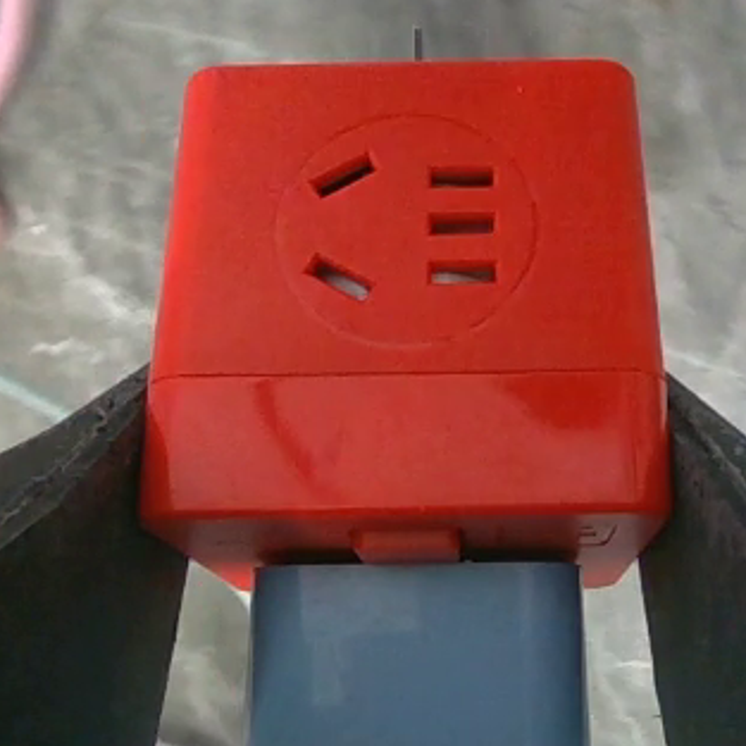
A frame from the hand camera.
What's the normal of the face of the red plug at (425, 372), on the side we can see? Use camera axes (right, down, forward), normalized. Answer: (-0.10, -0.26, -0.96)
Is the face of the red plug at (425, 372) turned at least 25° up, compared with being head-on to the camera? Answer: no
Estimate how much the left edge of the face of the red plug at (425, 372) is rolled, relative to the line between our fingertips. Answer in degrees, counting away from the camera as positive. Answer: 1
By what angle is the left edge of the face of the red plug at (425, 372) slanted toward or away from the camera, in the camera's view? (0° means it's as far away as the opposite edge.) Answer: 3° away from the camera
